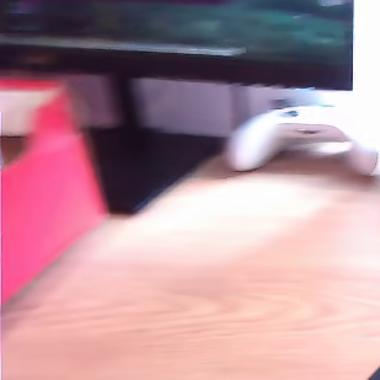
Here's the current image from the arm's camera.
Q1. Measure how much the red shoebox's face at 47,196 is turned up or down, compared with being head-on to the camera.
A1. Down by 9 deg.

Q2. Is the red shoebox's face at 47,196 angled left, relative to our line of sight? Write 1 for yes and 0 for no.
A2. 0

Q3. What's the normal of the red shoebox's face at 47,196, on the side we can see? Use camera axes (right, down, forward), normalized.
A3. x=0.91, y=0.10, z=-0.40

